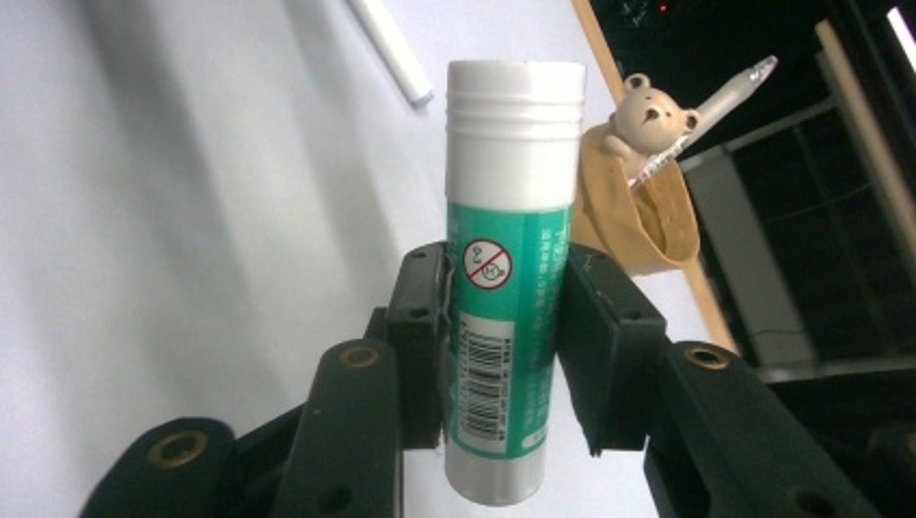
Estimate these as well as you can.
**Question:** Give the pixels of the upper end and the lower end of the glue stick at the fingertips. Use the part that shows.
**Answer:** x=517, y=62 and x=499, y=505

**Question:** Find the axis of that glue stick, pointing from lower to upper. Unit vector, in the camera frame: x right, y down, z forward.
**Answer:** x=0.00, y=-0.95, z=-0.31

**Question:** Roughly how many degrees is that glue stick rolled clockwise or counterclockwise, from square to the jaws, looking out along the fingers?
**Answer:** 0°

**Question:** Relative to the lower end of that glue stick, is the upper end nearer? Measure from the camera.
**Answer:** yes

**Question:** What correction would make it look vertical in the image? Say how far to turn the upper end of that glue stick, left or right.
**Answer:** turn it 2° left

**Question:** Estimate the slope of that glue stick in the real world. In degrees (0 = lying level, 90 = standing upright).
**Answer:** 30°

